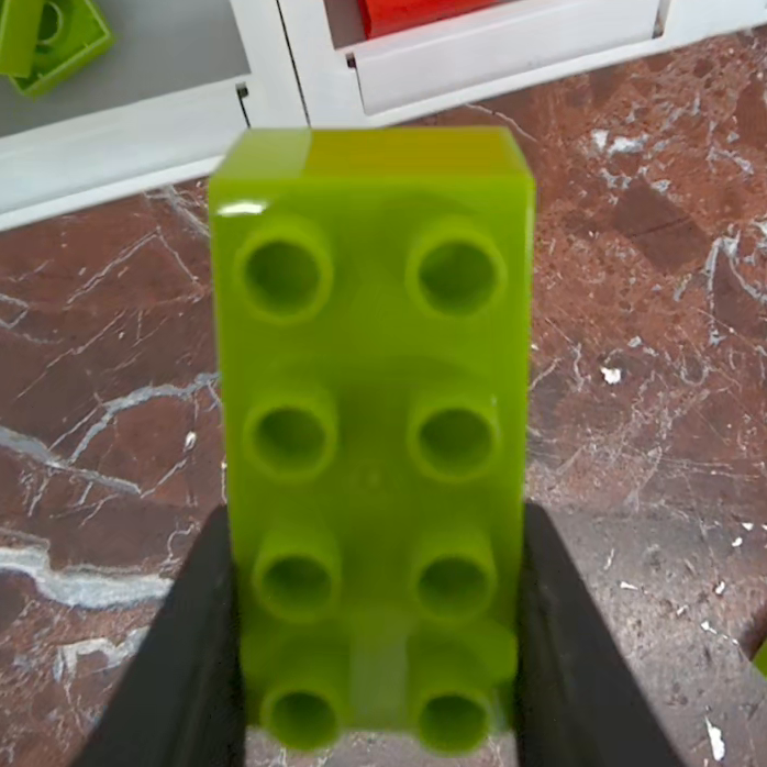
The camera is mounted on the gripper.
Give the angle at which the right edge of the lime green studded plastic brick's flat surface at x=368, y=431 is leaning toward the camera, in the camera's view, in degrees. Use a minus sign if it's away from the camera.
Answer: 0
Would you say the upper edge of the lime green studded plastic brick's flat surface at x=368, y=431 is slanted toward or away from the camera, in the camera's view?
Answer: toward
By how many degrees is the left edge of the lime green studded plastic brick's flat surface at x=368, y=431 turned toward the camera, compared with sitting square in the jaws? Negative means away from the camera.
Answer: 0
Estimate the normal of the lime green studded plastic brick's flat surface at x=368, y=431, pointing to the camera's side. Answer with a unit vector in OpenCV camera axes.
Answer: (0.02, 0.48, -0.88)
